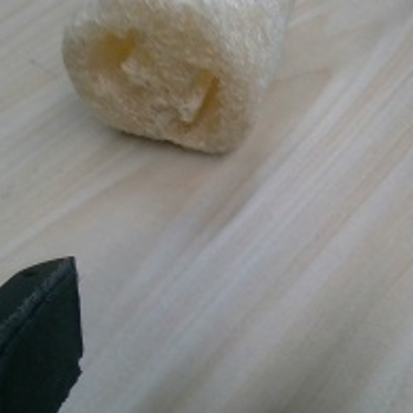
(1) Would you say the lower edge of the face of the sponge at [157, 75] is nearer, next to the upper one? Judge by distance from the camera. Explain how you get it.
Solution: Normal (right, down, forward): [-0.19, 0.83, -0.53]
Result: No
